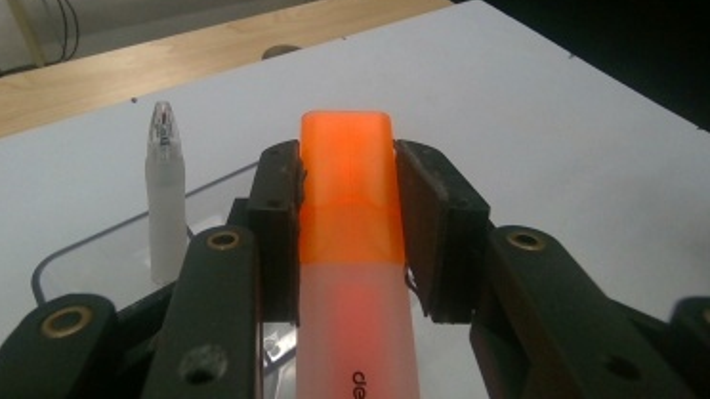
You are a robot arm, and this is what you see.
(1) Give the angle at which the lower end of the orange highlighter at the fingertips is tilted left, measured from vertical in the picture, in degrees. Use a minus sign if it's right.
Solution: -2
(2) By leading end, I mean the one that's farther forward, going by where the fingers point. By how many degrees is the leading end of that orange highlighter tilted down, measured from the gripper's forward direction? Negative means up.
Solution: -37
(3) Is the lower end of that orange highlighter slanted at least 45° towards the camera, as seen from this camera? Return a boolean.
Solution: false
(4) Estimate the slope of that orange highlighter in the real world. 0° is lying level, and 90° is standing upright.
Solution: 6°
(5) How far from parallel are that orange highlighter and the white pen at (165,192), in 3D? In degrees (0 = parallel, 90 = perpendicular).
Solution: 50°
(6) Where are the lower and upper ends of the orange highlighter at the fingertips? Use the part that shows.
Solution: (357,398) and (345,109)
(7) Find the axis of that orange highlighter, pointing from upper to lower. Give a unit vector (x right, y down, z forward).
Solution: x=0.04, y=0.86, z=-0.52
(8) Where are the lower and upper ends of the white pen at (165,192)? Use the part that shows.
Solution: (169,284) and (162,102)
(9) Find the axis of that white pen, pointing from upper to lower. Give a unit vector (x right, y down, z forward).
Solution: x=-0.08, y=0.94, z=0.32
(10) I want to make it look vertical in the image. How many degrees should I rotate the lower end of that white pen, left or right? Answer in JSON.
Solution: {"turn": "left", "degrees": 2}
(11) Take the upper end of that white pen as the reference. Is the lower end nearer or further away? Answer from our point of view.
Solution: further away
